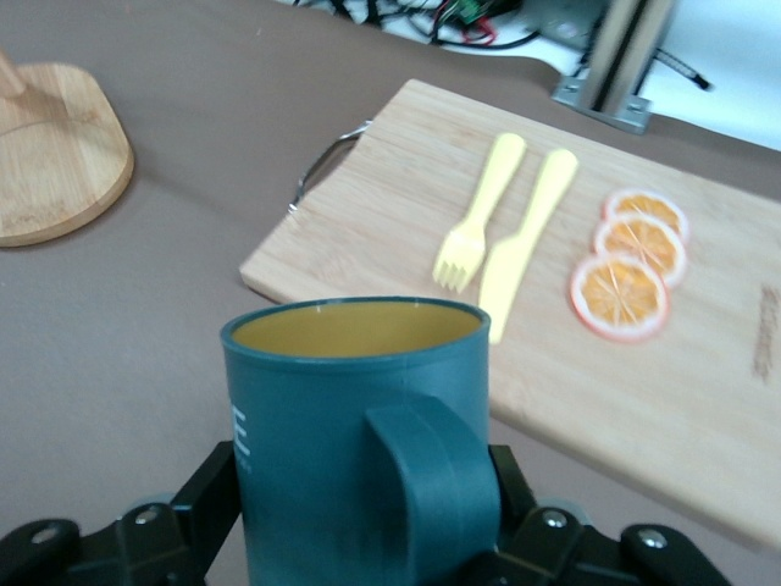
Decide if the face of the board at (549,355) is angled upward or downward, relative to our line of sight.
up

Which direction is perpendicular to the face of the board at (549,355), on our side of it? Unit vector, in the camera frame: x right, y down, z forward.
(0.00, -0.53, -0.85)

